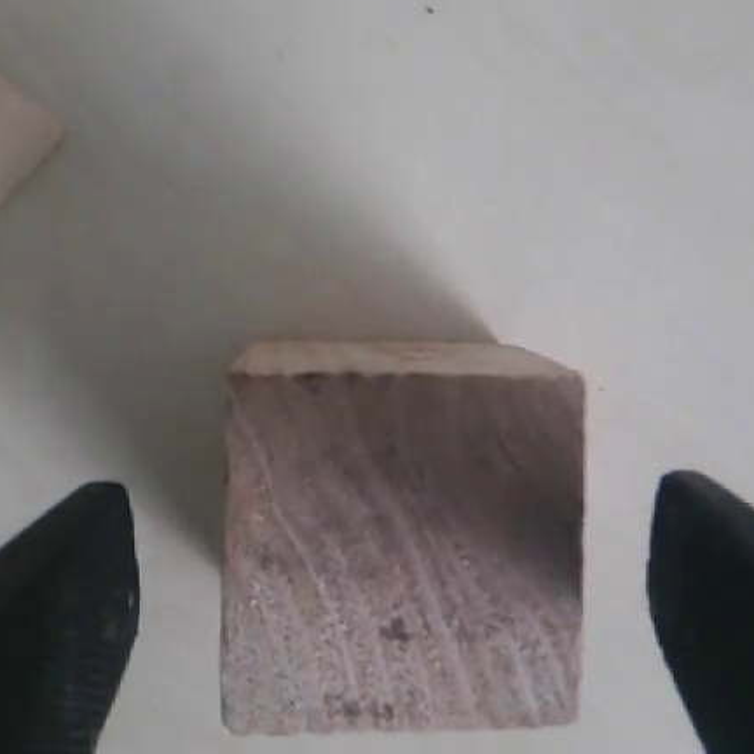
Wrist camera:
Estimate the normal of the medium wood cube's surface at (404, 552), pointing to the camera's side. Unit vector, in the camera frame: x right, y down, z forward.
x=0.01, y=0.12, z=-0.99

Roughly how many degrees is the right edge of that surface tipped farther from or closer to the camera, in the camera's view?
3° farther.

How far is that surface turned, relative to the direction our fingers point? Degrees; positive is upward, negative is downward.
19

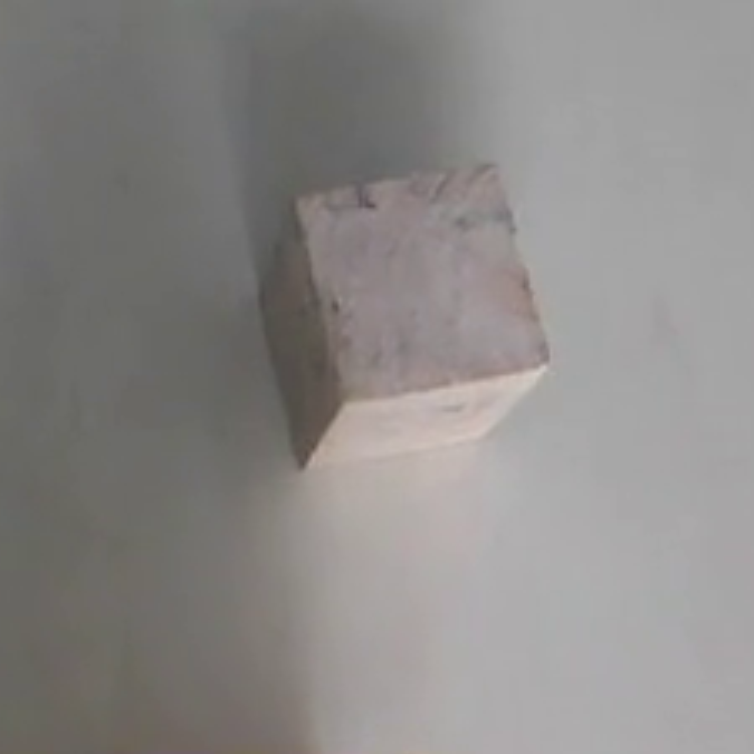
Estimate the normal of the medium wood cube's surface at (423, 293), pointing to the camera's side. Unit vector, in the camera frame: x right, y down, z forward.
x=0.21, y=-0.35, z=-0.91

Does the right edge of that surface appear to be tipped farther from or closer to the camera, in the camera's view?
Farther.

